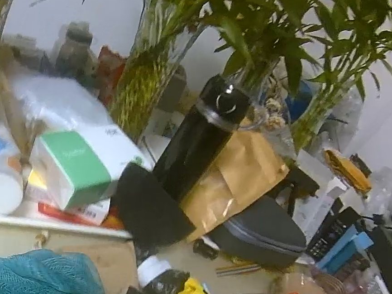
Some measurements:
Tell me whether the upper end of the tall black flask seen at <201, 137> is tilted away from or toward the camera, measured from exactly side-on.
toward the camera
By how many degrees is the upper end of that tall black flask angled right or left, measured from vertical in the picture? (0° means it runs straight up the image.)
35 deg right
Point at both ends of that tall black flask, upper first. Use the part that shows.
<237, 83> and <163, 191>
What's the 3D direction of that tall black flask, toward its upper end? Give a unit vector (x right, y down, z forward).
(0.55, -0.75, -0.36)
